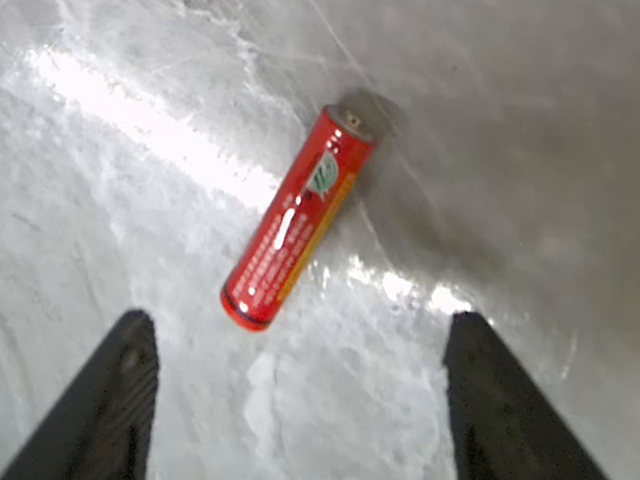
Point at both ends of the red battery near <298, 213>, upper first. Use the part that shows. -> <355, 113> and <236, 322>
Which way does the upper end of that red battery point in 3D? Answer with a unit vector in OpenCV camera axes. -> x=0.51, y=-0.78, z=-0.35
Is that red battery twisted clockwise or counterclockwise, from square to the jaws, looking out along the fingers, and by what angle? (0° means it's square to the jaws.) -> Clockwise by 32 deg
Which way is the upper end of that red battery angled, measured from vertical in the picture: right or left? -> Right
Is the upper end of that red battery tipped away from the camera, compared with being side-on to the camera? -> No
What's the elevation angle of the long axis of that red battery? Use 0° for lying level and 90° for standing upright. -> 4 deg
